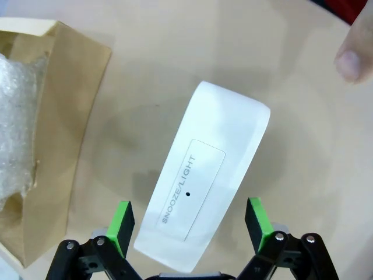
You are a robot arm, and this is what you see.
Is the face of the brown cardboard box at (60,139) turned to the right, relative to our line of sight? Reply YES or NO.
YES
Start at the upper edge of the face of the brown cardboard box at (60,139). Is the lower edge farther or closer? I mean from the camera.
farther
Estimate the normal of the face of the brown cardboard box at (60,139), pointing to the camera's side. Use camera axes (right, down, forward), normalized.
x=0.92, y=0.39, z=-0.06
